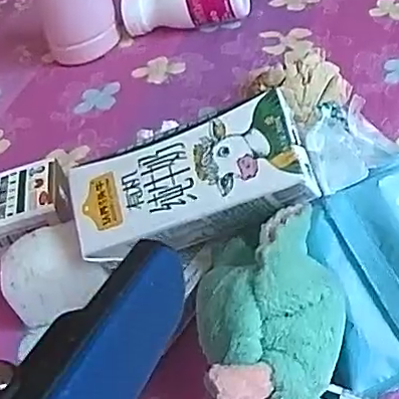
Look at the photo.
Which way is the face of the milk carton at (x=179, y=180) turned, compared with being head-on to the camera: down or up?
up
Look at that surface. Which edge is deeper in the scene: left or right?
left
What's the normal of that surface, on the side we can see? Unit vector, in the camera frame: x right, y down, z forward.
[-0.39, -0.19, -0.90]
